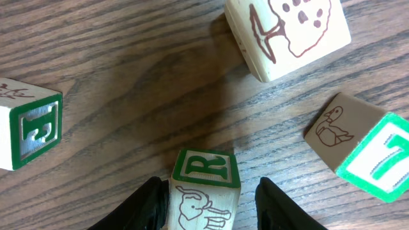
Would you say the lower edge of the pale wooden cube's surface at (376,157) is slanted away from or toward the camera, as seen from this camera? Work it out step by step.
Normal (right, down, forward): (-0.06, 0.31, -0.95)
Result: Away
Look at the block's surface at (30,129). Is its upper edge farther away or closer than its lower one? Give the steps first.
Normal (right, down, forward): (0.97, 0.26, 0.04)
Result: Closer
